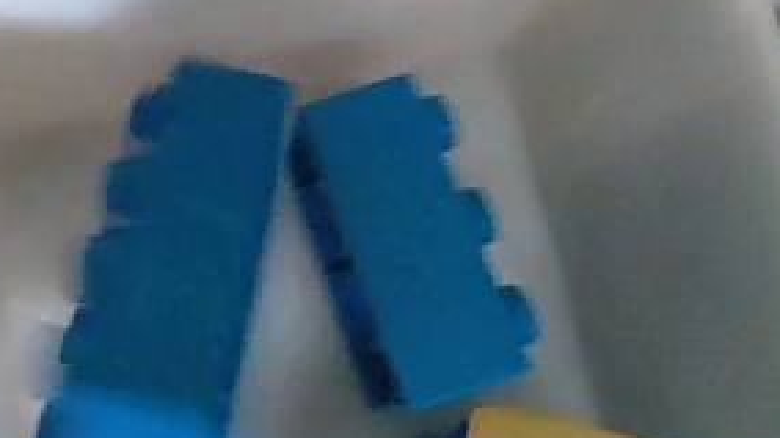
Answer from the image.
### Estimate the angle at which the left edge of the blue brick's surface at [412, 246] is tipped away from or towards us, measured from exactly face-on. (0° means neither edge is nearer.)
Towards by 4 deg.

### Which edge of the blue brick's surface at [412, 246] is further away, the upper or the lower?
Upper.

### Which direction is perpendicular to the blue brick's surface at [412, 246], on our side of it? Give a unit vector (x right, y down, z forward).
[0.06, -0.17, -0.98]

